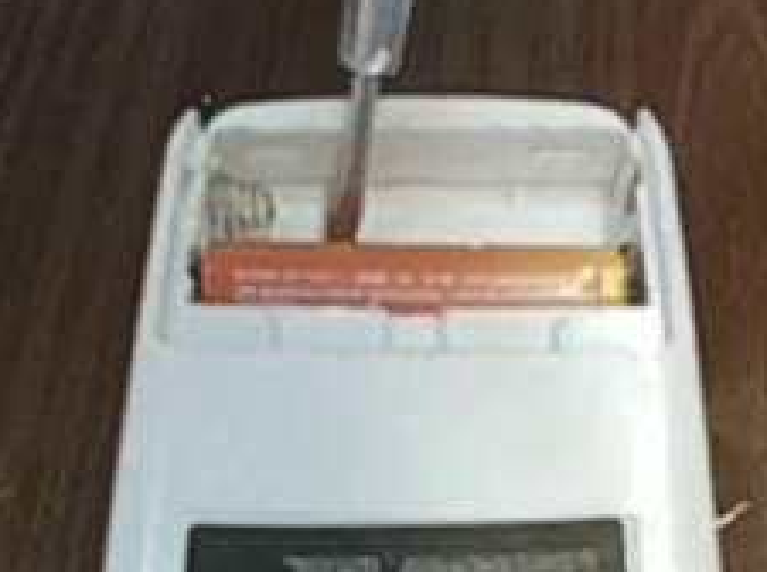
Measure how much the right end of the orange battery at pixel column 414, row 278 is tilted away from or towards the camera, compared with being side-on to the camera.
1° towards
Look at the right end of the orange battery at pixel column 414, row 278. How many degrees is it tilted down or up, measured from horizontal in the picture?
1° down
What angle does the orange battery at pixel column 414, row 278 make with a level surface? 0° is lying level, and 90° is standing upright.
12°
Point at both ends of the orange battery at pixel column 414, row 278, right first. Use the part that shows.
column 628, row 280 and column 199, row 273
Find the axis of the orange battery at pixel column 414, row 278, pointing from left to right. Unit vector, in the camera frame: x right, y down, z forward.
[1.00, 0.02, -0.05]
